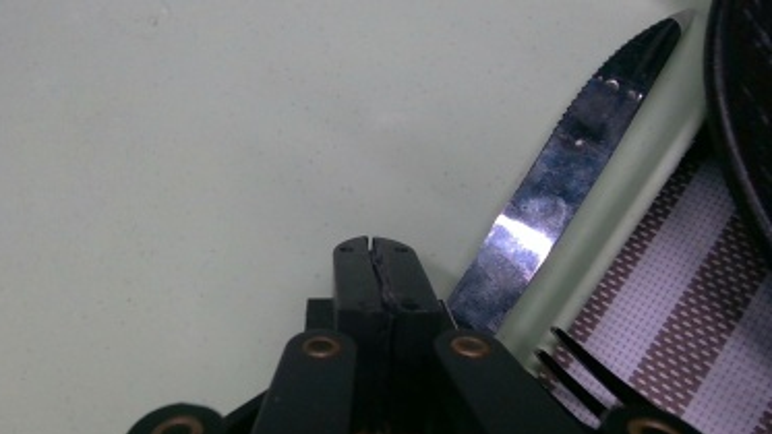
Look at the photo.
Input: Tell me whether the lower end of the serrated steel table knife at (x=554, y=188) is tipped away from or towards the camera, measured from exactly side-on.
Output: towards the camera
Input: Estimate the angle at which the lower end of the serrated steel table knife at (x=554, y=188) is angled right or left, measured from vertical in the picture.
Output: left by 33°
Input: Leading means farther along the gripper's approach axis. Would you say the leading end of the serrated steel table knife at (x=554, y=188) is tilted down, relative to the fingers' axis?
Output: nope
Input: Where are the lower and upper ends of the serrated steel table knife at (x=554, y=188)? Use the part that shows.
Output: (x=467, y=323) and (x=666, y=17)
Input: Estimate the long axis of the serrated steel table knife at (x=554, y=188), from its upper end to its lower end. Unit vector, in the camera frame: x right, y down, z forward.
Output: [-0.56, 0.77, -0.31]
